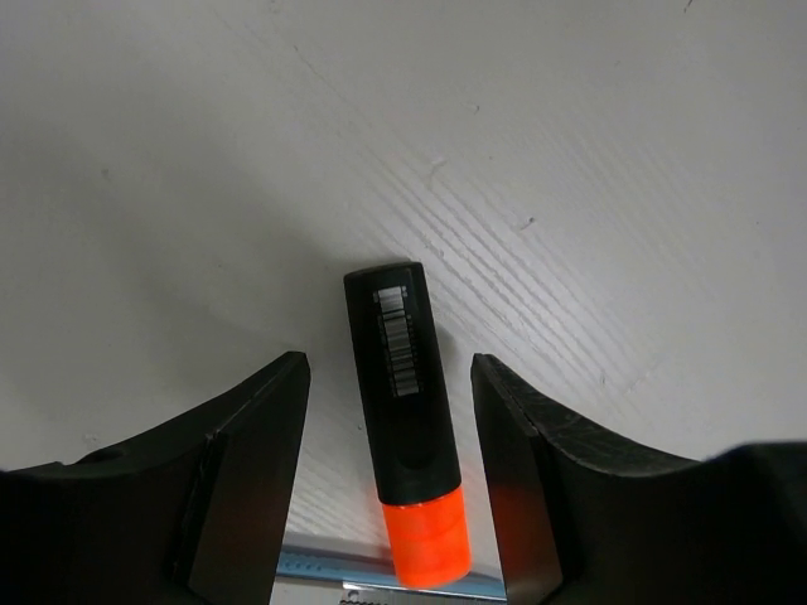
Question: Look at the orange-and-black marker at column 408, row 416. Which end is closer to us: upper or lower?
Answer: Upper.

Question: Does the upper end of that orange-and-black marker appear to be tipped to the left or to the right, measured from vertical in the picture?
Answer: Left.

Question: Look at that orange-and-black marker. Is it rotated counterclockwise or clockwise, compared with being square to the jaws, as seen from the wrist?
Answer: CCW.

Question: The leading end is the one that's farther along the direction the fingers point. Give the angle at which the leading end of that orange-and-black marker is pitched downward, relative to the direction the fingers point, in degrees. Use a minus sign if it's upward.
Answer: -48

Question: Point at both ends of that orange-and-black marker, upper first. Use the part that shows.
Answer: column 385, row 266 and column 434, row 586

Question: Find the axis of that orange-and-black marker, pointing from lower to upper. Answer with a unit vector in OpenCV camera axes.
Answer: x=-0.15, y=-0.98, z=-0.14

